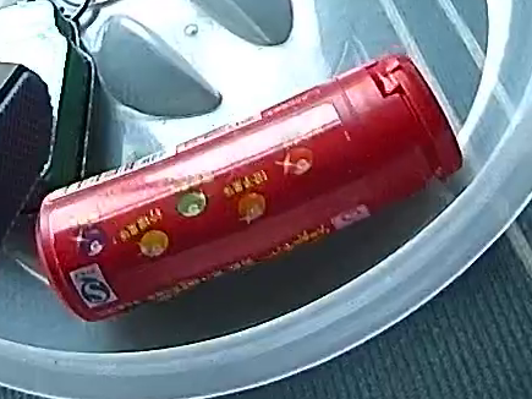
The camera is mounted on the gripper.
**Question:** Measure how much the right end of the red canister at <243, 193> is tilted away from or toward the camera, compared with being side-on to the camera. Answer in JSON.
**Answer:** {"direction": "toward", "degrees": 6}

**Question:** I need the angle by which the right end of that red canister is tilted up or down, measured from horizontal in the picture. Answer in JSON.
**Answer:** {"direction": "up", "degrees": 23}

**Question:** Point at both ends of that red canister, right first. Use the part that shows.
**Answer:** <439, 103> and <44, 268>

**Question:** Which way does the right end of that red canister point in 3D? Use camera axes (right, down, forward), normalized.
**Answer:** [0.91, -0.41, -0.07]

